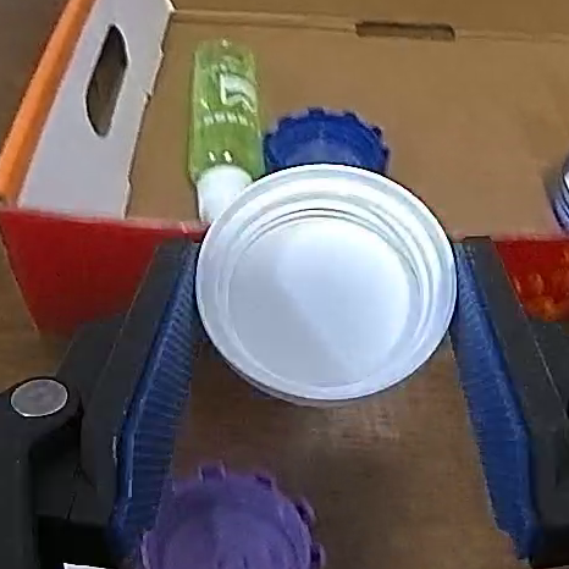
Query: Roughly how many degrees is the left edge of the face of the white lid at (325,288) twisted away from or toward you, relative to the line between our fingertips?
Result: Toward by 4°
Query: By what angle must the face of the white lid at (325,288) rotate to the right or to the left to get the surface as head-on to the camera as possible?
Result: Turn it left by 5°
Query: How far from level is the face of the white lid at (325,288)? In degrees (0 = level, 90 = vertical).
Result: 21°
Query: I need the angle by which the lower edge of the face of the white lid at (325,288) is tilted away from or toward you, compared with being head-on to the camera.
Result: Toward by 17°
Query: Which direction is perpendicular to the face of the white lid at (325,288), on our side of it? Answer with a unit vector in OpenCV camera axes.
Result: [0.03, -0.30, -0.95]
